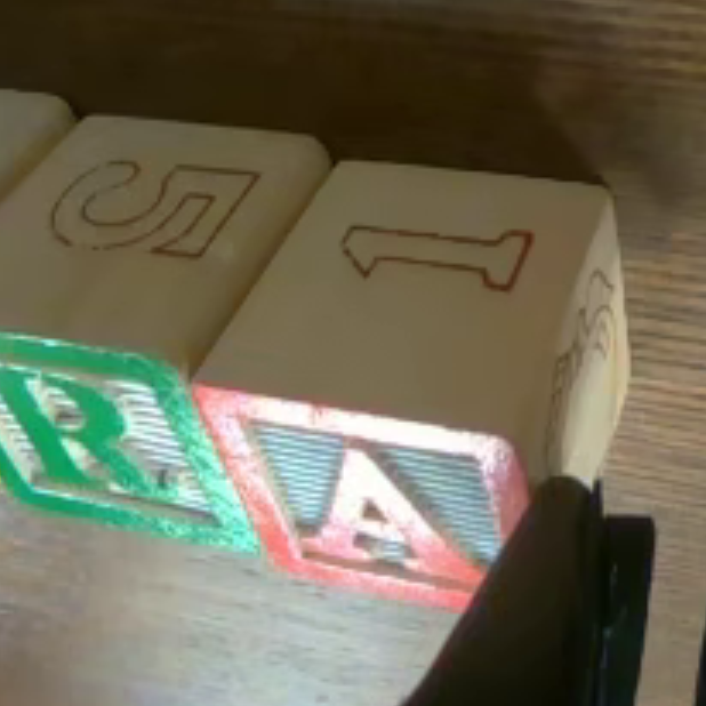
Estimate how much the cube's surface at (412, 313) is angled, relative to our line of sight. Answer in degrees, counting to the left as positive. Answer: 14
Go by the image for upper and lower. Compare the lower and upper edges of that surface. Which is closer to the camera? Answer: Lower
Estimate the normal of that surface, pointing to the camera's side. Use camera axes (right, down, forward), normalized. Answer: (-0.21, -0.63, -0.74)
